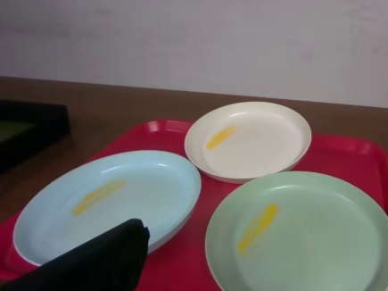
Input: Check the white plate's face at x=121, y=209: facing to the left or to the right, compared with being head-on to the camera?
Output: left
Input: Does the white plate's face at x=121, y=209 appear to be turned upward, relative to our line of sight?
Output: yes
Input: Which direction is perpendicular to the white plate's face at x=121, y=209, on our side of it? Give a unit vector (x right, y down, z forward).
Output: (-0.14, -0.83, -0.53)
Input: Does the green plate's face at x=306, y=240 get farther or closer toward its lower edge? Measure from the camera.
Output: closer
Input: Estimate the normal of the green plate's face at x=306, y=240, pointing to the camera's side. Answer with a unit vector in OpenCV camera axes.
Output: (-0.15, -0.83, -0.54)
